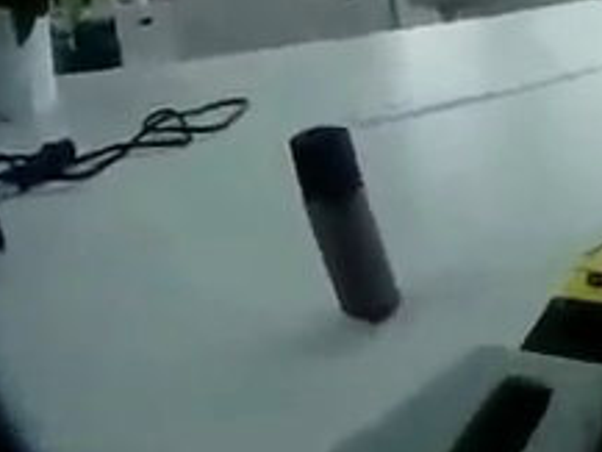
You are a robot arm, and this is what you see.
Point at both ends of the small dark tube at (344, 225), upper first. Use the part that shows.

(320, 127) and (377, 321)

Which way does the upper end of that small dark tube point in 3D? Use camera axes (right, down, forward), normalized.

x=-0.23, y=-0.87, z=-0.44

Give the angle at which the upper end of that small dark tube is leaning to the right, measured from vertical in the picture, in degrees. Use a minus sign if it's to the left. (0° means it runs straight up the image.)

-16

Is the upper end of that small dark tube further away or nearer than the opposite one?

Nearer.

